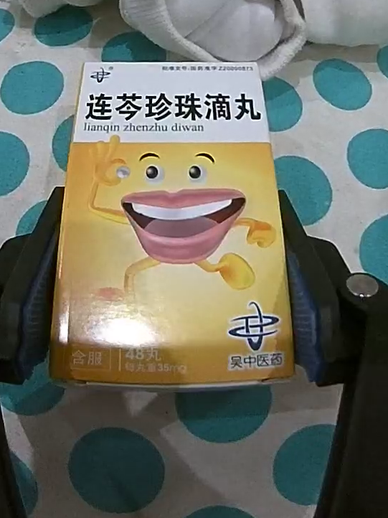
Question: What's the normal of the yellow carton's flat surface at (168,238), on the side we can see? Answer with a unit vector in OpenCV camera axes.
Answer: x=0.06, y=-0.25, z=-0.97

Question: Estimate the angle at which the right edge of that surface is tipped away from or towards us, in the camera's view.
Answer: 1° away.

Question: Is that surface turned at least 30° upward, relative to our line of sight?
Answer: No.

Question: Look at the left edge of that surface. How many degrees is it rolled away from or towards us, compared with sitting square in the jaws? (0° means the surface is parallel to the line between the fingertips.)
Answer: 0°.

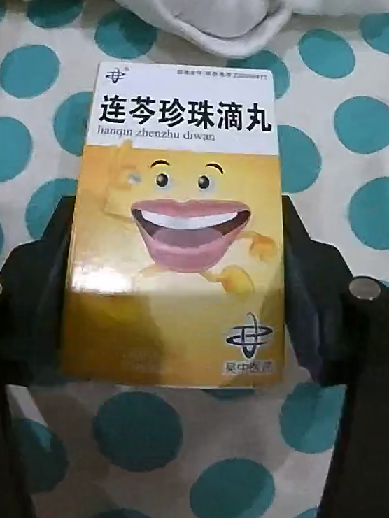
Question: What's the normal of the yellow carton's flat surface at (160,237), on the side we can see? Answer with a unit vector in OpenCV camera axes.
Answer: x=0.07, y=-0.12, z=-0.99

